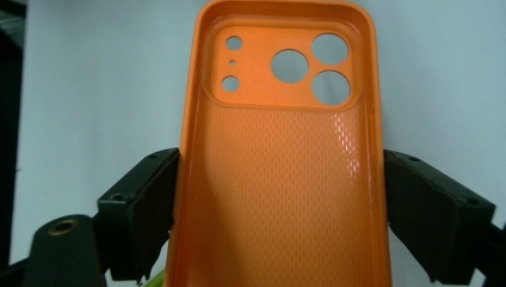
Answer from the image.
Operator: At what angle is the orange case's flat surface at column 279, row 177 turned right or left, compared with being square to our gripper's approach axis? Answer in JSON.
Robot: {"direction": "left", "degrees": 2}
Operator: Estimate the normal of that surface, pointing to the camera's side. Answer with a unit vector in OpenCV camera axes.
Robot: x=-0.02, y=-0.26, z=-0.96
